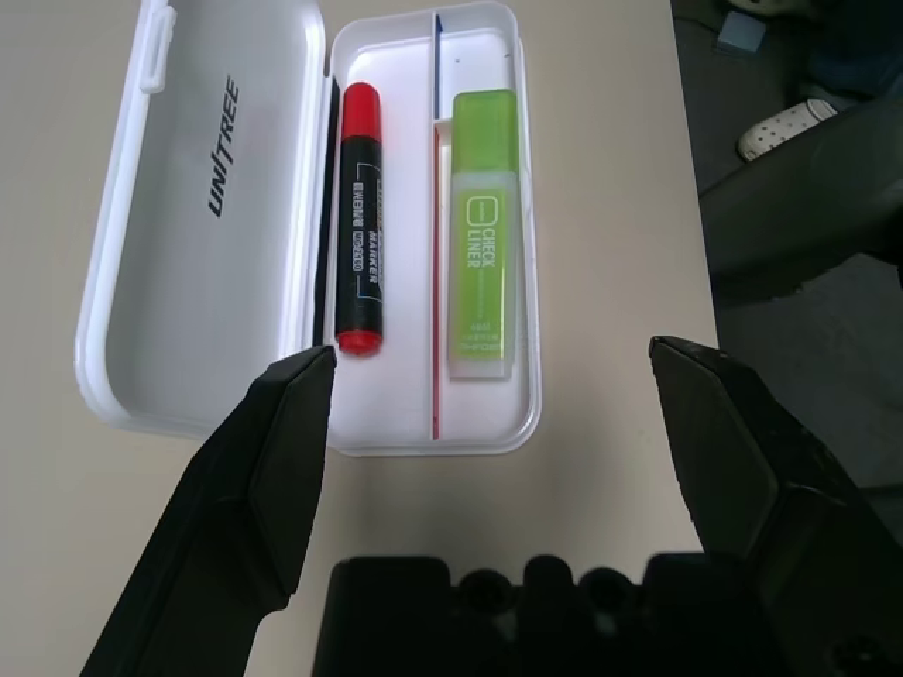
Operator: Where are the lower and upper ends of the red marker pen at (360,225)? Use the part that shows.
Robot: (360,356) and (361,83)
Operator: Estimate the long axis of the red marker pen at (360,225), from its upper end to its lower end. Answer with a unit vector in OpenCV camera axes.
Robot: x=0.05, y=0.95, z=-0.30
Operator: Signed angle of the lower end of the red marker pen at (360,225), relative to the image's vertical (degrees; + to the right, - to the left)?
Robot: 0
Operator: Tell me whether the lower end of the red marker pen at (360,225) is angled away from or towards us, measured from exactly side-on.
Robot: towards
